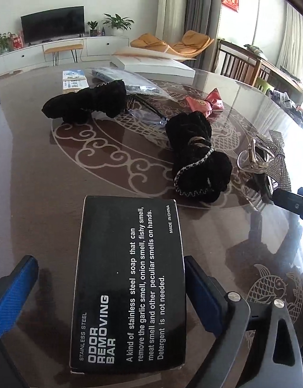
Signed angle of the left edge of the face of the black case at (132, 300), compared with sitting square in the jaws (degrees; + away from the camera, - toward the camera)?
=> 0
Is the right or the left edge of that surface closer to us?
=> The left edge.
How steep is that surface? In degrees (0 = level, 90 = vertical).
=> 5°.
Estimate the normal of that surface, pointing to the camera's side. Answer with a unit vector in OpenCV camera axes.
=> [0.21, -0.65, -0.73]
